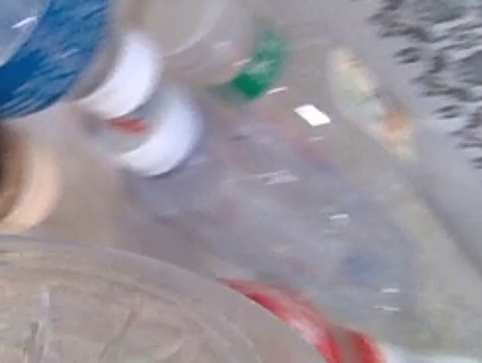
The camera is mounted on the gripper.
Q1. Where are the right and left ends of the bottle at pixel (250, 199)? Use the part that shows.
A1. (405, 308) and (111, 101)

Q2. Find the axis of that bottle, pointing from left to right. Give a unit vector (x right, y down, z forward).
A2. [0.45, 0.34, 0.83]

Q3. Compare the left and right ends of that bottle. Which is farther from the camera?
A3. right

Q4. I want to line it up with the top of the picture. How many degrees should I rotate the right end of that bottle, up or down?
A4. turn it up by 35 degrees

